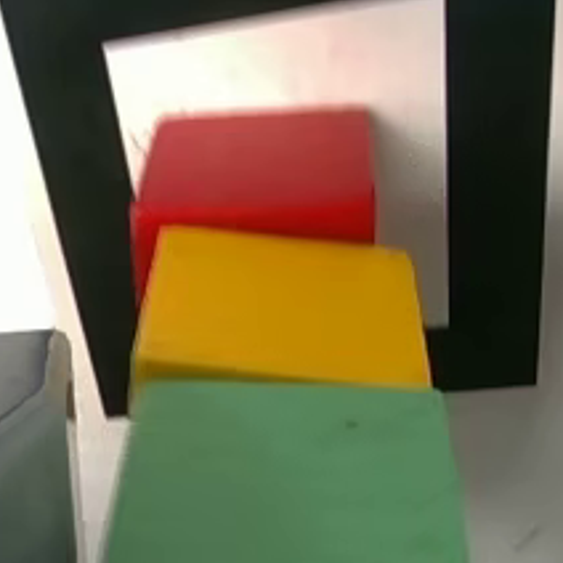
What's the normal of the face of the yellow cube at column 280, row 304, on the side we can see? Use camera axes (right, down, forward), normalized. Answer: [0.09, -0.86, -0.50]
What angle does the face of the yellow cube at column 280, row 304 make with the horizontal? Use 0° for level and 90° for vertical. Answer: 90 degrees
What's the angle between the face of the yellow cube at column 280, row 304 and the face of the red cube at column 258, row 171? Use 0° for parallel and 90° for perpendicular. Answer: 6 degrees
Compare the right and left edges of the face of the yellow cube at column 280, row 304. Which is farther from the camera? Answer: the right edge
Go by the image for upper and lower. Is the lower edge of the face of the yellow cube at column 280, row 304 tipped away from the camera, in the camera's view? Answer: nope
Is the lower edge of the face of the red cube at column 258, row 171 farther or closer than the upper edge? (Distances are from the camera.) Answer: closer
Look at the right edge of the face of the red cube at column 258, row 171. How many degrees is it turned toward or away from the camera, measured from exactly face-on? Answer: 5 degrees toward the camera
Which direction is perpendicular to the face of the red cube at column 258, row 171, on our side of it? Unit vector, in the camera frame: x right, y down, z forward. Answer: [-0.01, -0.86, -0.51]
